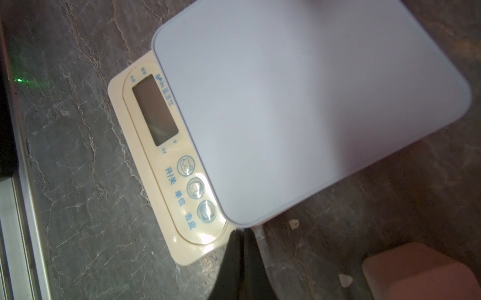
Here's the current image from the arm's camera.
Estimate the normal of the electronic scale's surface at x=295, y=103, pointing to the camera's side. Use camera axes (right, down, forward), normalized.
[-0.13, -0.03, -0.99]
